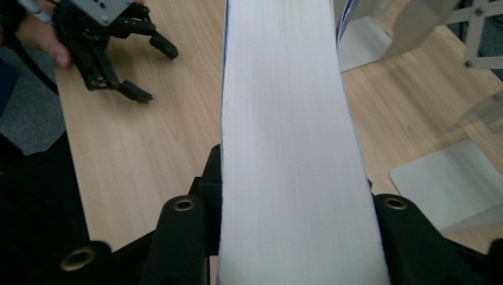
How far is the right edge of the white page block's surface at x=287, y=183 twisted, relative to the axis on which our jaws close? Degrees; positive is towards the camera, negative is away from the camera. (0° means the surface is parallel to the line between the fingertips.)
1
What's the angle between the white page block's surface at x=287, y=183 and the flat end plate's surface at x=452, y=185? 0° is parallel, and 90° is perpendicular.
4 degrees
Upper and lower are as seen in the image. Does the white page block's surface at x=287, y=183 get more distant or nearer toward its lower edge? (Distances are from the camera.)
Nearer
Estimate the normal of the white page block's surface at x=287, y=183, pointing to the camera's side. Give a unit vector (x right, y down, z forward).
x=-0.01, y=-0.43, z=-0.90
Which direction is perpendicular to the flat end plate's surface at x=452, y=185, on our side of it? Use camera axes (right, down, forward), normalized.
x=0.04, y=-0.40, z=-0.92
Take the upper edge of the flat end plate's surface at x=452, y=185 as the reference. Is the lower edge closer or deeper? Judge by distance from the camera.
Closer
